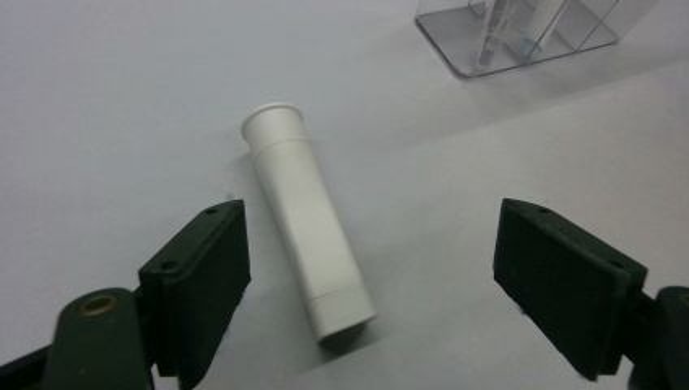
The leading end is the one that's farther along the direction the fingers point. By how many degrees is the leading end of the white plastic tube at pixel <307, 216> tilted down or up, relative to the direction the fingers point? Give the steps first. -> Ends: upper <267, 105>; lower <347, 329>
Axis, lower to upper (right, down, forward): [-0.35, -0.85, 0.39]
Fingers: [0.00, -0.30, 0.95]
Result: 48 deg up
